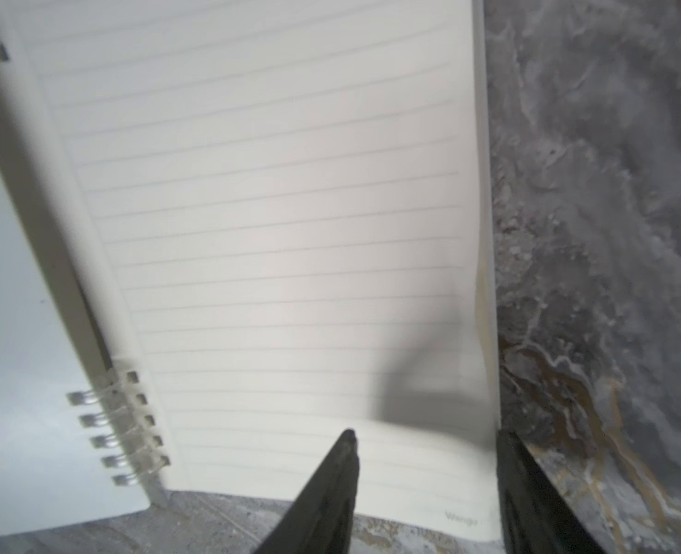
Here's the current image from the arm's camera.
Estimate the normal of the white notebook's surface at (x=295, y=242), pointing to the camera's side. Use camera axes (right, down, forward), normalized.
x=-0.41, y=0.29, z=-0.86
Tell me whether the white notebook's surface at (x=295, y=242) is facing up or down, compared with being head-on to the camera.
down
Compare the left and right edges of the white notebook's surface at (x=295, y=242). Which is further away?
the left edge
